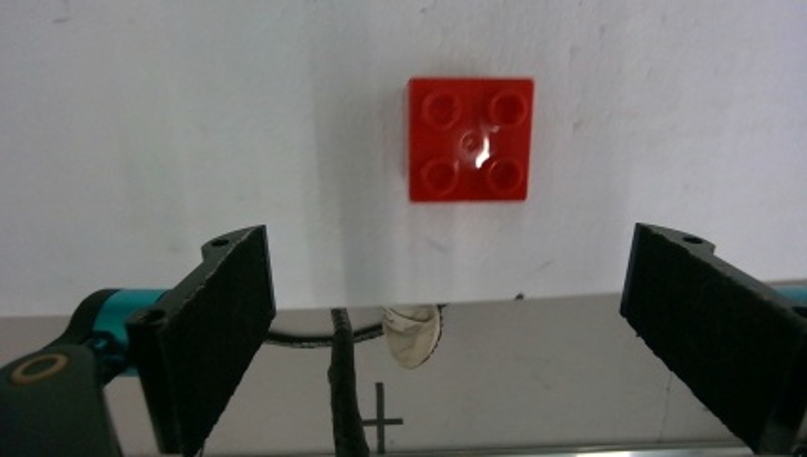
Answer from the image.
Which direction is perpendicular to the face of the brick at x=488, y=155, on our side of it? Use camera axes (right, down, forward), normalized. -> x=-0.06, y=0.25, z=-0.97
